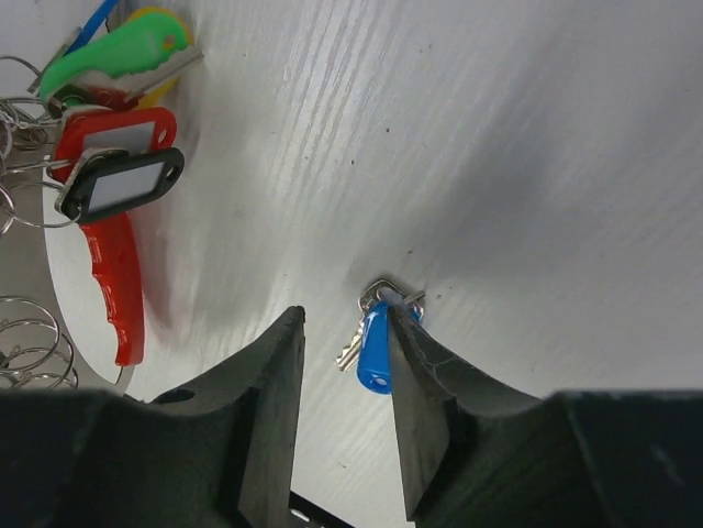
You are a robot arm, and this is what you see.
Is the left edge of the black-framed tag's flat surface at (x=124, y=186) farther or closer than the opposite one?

Closer.

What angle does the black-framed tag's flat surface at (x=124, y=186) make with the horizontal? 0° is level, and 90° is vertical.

84 deg.

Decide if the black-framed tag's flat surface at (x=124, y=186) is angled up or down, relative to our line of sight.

Down.

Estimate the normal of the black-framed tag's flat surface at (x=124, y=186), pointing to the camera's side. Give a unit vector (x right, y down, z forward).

x=0.81, y=0.58, z=-0.10

